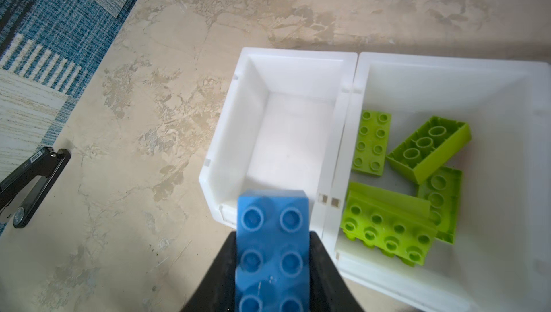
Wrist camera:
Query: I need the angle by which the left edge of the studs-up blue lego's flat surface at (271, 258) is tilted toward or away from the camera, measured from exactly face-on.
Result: 2° toward
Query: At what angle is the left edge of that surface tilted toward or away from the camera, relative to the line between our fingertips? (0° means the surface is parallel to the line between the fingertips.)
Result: 2° toward
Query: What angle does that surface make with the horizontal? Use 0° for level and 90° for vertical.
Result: 20°
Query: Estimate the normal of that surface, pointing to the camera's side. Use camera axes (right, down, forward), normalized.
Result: (0.06, -0.10, -0.99)
